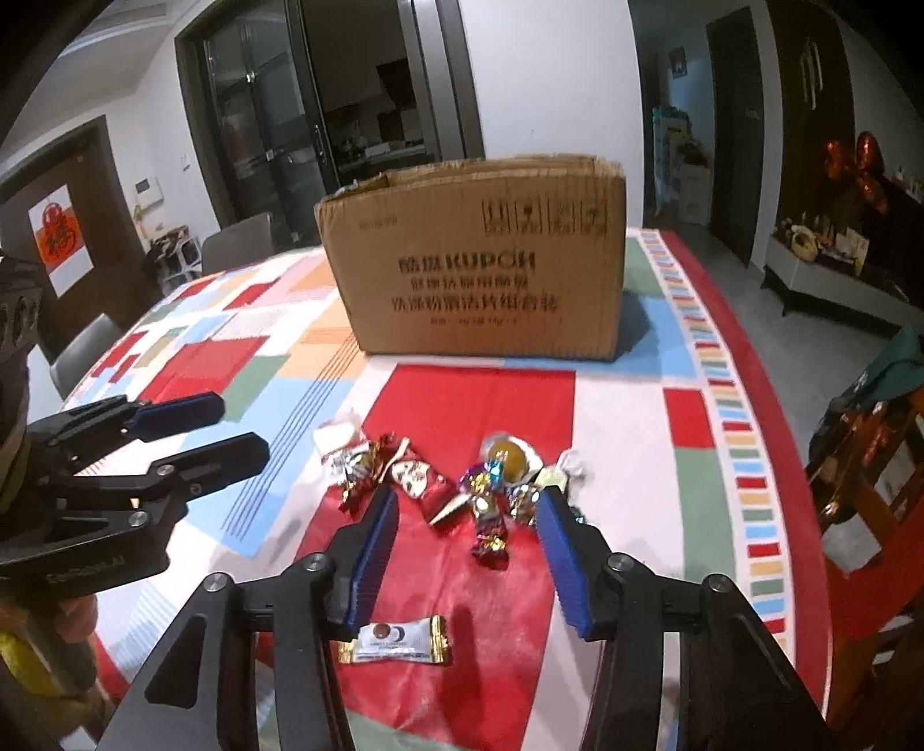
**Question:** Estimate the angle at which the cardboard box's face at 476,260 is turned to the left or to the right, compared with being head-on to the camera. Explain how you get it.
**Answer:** Normal (right, down, forward): [-0.24, 0.66, -0.71]
Result: to the left by 13 degrees

